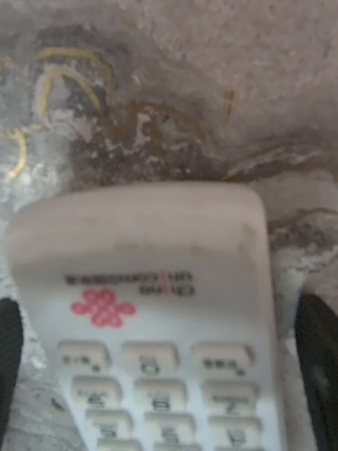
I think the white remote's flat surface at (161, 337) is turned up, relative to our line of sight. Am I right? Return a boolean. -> false
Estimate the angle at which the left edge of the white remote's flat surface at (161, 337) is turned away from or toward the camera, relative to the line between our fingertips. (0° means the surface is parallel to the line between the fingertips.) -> away from the camera by 6 degrees
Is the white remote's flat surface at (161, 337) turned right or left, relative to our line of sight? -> left
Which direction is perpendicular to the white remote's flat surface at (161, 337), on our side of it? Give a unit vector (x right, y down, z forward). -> [-0.07, 0.67, -0.74]
